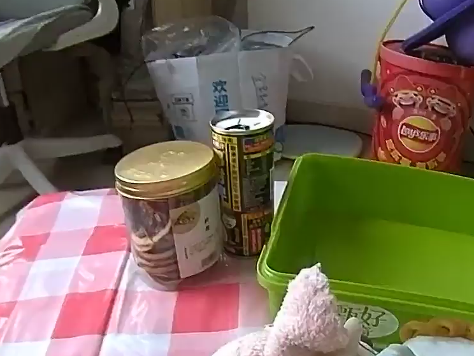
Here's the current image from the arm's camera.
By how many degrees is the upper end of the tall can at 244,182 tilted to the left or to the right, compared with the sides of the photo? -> Left by 2 degrees.
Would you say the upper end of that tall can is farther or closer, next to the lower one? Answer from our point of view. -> Closer.
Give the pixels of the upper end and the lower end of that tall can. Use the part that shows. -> 242,110 and 246,256
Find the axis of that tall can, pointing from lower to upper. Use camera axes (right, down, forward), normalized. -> x=-0.04, y=-0.90, z=-0.44
